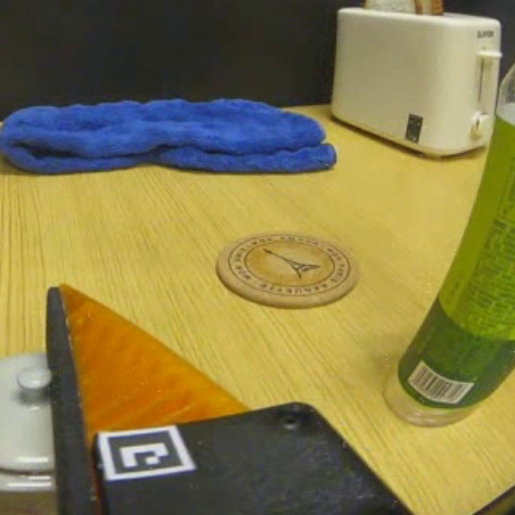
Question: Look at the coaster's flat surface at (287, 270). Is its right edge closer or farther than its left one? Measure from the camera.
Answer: Farther.

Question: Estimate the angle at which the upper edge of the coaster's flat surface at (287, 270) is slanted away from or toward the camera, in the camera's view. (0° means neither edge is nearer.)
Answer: 57 degrees away from the camera.

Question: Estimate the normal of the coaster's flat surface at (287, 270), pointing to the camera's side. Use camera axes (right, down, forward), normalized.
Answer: (0.13, -0.84, -0.52)

